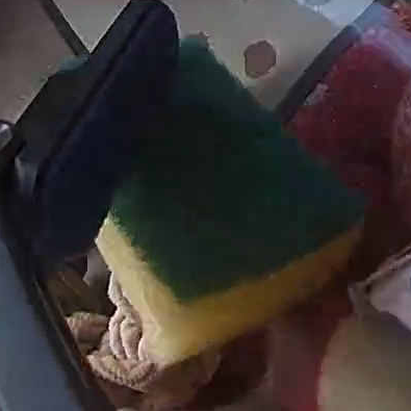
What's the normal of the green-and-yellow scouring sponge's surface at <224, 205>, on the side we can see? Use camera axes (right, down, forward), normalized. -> [-0.15, -0.28, -0.95]
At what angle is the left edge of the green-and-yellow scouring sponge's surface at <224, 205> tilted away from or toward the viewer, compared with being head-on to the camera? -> 7 degrees away from the viewer.
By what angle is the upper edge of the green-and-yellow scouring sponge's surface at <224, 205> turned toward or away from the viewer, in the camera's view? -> 17 degrees away from the viewer.
